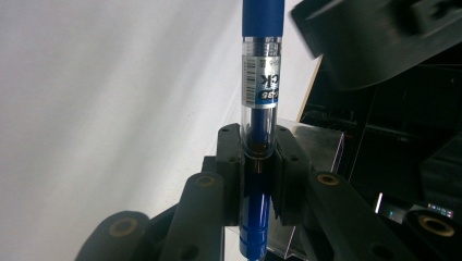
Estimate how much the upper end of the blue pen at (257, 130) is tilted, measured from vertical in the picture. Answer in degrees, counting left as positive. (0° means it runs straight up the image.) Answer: -3
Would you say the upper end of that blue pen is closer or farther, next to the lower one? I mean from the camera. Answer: Closer
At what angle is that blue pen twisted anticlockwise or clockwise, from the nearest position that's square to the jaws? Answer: 0°
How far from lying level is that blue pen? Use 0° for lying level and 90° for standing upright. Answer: 5°
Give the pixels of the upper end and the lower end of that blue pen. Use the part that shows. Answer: (263, 0) and (251, 259)
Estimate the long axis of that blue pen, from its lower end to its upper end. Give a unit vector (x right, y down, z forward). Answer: [0.01, -0.96, -0.27]
